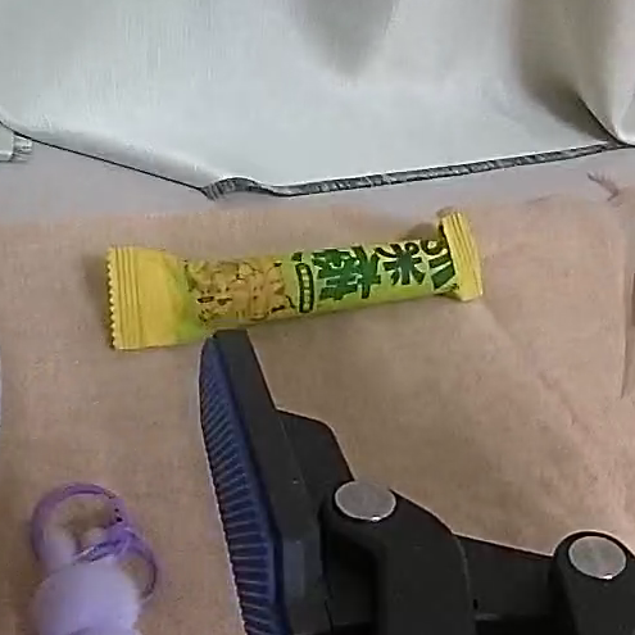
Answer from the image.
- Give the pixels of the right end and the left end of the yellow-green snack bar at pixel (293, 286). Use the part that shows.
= (480, 257) and (104, 309)
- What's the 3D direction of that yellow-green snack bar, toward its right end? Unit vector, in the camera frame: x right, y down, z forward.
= [0.90, -0.13, 0.42]
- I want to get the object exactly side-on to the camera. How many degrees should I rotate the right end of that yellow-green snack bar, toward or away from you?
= turn it 25 deg toward me
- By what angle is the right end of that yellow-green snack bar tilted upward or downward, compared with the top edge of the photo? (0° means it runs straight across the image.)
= 8 deg upward
